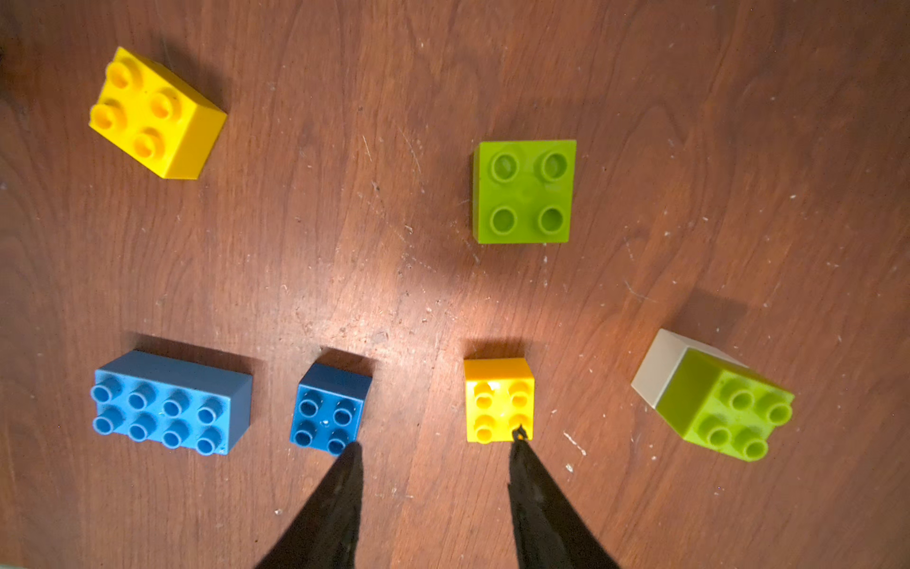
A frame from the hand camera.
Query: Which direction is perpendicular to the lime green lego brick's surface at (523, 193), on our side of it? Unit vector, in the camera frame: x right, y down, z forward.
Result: x=0.00, y=0.27, z=-0.96
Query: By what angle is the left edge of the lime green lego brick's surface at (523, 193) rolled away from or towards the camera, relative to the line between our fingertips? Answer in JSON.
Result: {"direction": "away", "degrees": 1}
